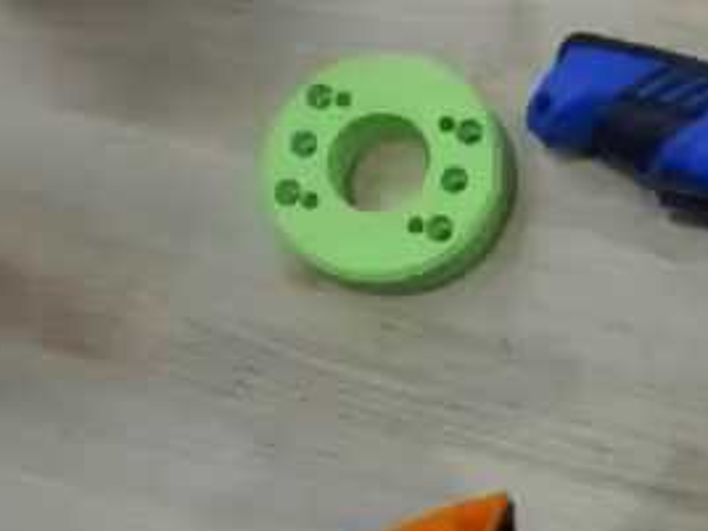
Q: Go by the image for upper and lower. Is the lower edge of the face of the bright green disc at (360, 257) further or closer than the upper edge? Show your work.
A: Normal (right, down, forward): (-0.32, -0.31, -0.89)
Result: Closer
